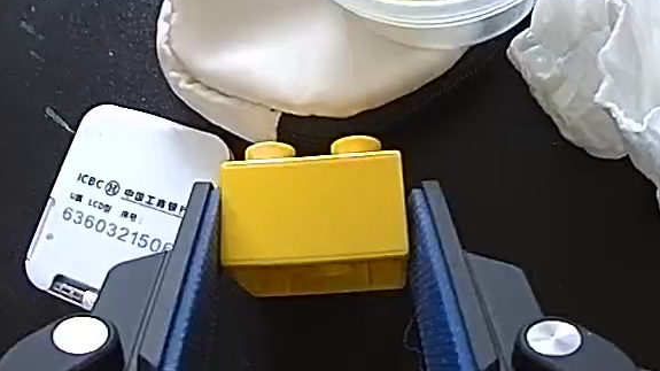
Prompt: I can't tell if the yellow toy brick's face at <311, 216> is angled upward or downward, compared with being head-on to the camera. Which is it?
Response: Upward

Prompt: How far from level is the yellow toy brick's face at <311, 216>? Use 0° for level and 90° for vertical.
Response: 1 deg

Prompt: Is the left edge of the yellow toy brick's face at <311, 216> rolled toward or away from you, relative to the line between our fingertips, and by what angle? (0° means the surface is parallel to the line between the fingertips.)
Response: Away from me by 8 deg

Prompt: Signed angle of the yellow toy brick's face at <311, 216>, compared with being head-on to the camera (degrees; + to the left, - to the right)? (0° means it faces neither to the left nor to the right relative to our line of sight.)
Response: 8

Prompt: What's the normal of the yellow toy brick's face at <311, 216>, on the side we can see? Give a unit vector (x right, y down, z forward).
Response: x=-0.10, y=-0.27, z=-0.96

